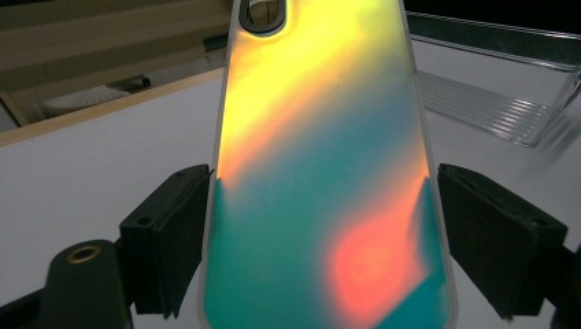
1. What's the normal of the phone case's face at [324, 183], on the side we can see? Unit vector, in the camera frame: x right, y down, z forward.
x=-0.05, y=-0.34, z=-0.94
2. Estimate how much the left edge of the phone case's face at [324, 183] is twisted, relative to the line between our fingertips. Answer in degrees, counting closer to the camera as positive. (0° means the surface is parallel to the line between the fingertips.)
-3
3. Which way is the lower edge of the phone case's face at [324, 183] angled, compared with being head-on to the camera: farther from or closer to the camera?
Closer.
